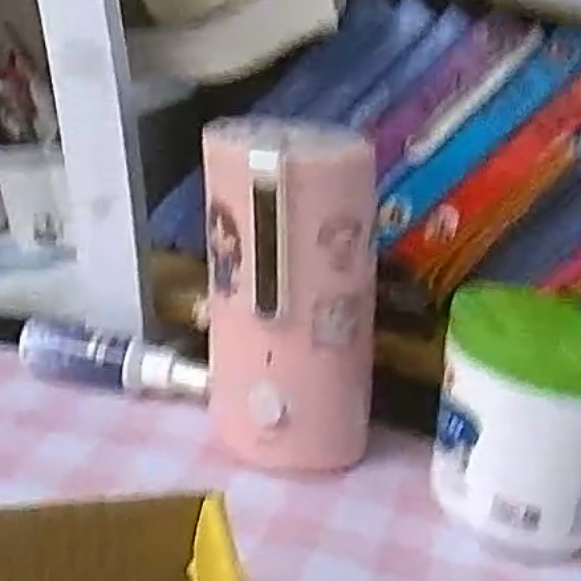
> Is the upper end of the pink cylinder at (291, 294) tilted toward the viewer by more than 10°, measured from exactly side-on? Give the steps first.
Ends: upper (281, 118); lower (290, 472)
Axis, lower to upper (right, down, forward): (0.02, -0.94, -0.33)
Result: yes
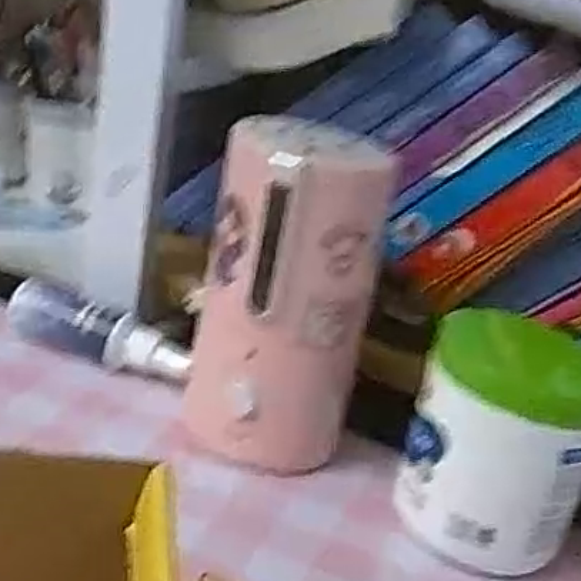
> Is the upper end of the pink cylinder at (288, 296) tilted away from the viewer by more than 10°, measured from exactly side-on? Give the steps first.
Ends: upper (319, 124); lower (251, 468)
Axis, lower to upper (right, down, forward): (0.19, -0.92, -0.35)
Result: no
